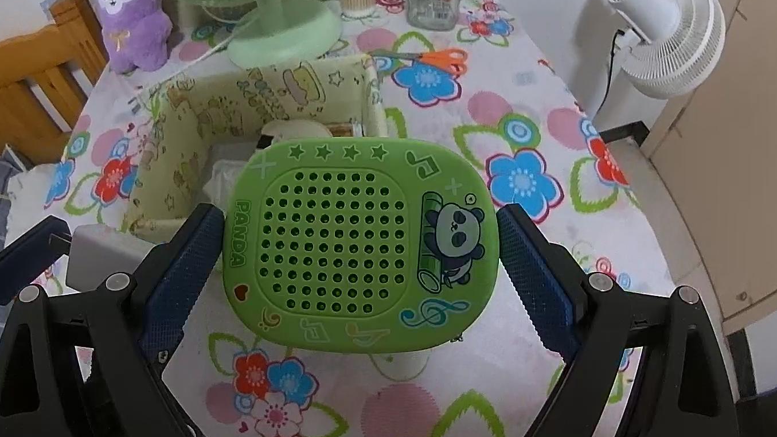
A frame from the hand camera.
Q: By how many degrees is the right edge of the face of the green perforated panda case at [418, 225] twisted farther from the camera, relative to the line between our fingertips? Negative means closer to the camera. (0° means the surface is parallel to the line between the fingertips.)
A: -3
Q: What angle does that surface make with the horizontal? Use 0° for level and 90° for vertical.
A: 15 degrees
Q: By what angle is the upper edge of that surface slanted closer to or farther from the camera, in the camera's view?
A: 10 degrees farther from the camera
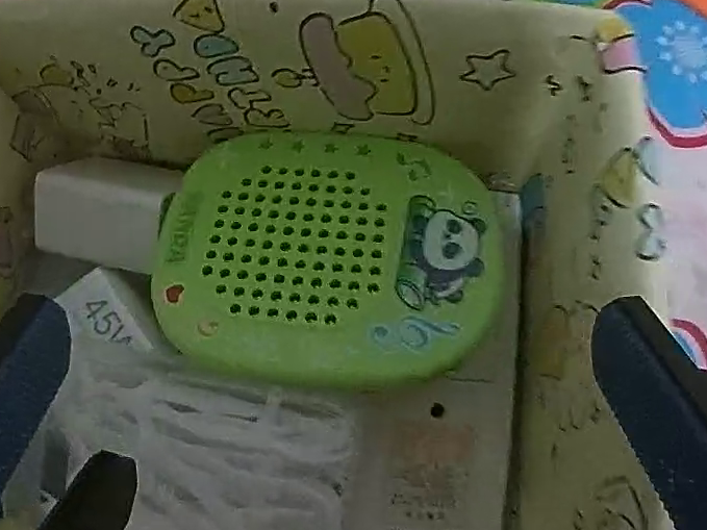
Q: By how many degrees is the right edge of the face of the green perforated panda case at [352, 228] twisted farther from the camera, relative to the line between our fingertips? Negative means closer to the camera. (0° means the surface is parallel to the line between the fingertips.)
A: -4
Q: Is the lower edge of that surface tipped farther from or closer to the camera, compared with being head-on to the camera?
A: Closer to the camera
